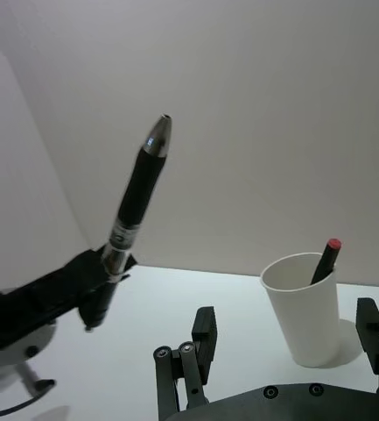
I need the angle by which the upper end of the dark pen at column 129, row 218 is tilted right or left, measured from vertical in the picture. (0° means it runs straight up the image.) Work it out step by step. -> Ends: upper column 166, row 115; lower column 90, row 330
Result: 19° right
